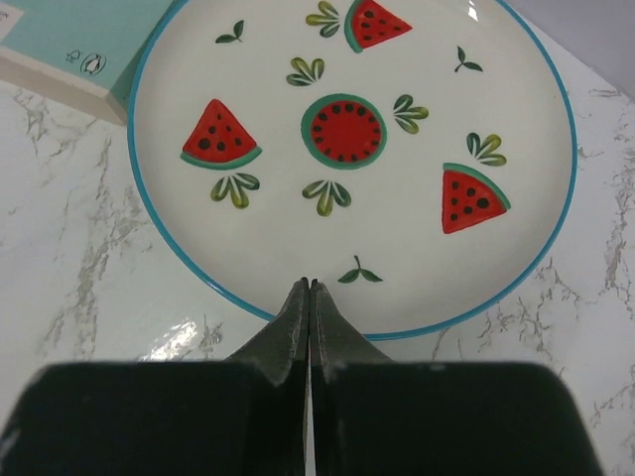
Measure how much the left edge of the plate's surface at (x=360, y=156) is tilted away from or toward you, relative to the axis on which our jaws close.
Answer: toward by 4°
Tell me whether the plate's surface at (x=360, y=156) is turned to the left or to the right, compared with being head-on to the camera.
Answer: right
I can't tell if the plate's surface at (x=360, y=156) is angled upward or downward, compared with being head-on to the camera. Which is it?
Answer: up
